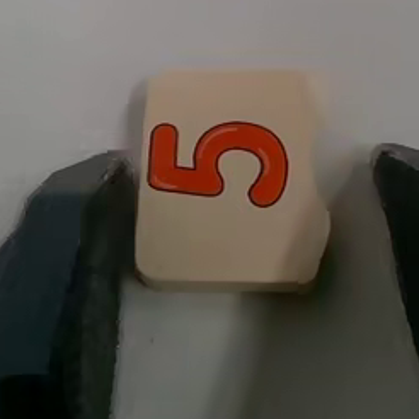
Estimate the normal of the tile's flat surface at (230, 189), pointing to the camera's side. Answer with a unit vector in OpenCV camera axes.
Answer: [0.00, -0.40, -0.92]
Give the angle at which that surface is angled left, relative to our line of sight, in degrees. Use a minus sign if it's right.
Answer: -2
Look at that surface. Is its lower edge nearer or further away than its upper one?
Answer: Nearer
